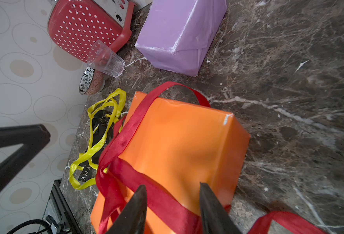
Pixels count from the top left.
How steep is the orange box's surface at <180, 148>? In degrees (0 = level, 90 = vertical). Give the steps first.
Normal (right, down, forward): [-0.57, -0.25, -0.78]
Up: [-0.59, -0.25, -0.77]
Result: 1 degree

